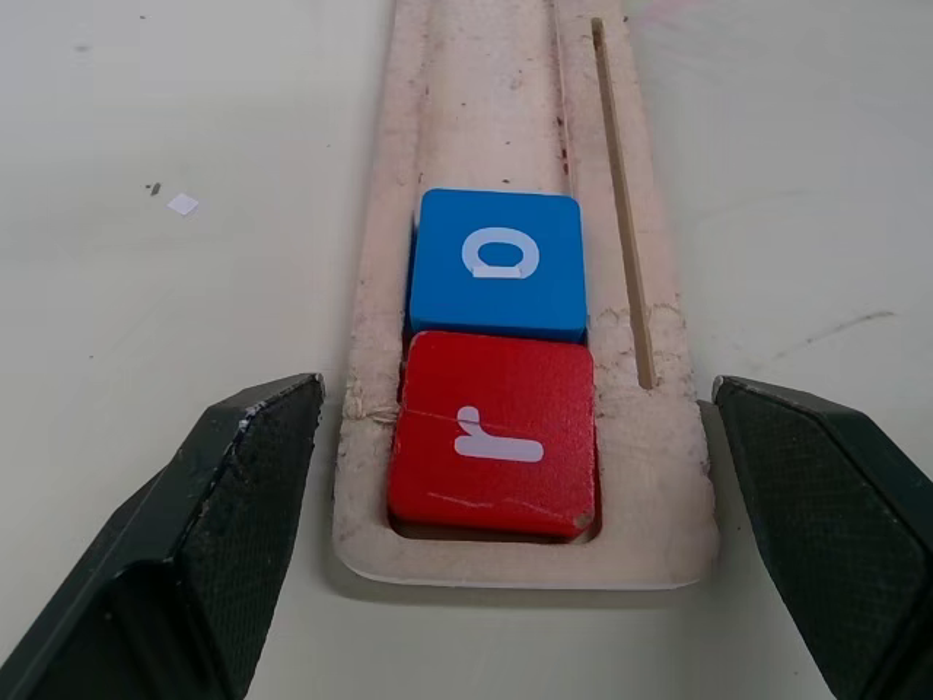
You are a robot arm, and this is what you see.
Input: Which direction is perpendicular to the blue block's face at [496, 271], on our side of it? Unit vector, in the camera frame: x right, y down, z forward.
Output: x=0.03, y=-0.46, z=-0.89
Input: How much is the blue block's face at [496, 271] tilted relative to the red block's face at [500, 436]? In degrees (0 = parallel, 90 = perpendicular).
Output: 2°
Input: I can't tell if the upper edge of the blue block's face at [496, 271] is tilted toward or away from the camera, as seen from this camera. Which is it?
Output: away from the camera
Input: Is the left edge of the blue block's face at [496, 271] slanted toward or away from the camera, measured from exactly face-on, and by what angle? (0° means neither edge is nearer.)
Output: 5° toward the camera
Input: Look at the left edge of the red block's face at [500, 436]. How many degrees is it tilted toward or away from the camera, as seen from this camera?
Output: 7° toward the camera
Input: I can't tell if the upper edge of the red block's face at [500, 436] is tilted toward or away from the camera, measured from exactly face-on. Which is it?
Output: away from the camera
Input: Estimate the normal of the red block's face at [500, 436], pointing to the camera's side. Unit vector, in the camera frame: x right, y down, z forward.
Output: x=0.06, y=-0.47, z=-0.88
